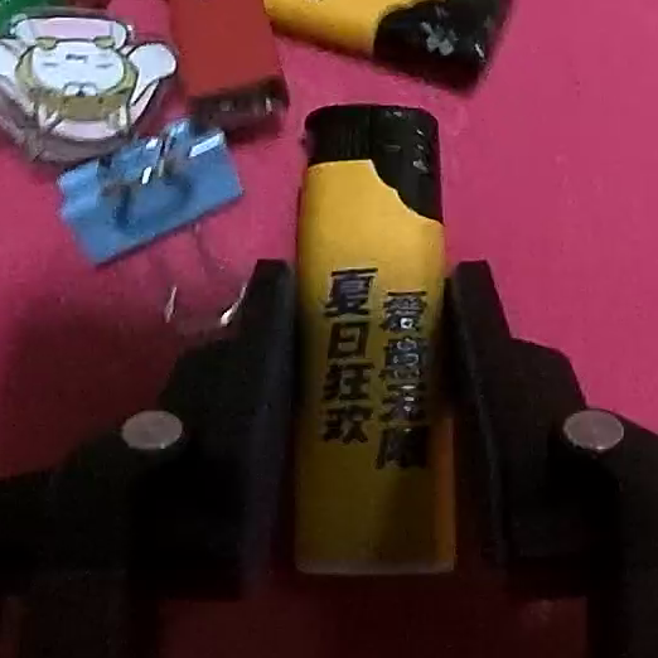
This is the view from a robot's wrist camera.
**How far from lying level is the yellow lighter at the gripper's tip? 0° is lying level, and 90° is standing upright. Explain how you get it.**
Ends: lower (x=385, y=574); upper (x=364, y=104)
Axis, upper to lower (right, down, forward): (0.02, 0.96, -0.26)
Up: (-0.09, -0.29, -0.95)
Result: 2 deg

